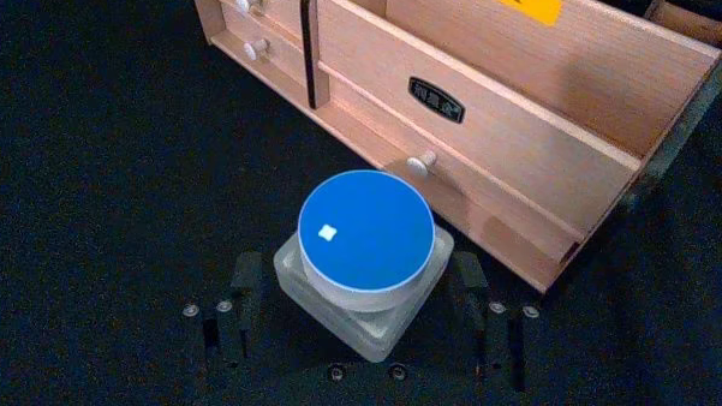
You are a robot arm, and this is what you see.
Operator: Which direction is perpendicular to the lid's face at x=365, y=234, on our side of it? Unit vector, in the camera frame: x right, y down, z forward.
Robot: x=0.02, y=-0.53, z=-0.85
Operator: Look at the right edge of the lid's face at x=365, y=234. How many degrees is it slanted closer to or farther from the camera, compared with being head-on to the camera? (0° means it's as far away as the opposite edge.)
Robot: Farther by 2 degrees
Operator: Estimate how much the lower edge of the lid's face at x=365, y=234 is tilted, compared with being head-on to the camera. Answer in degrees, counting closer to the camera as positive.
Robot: 29
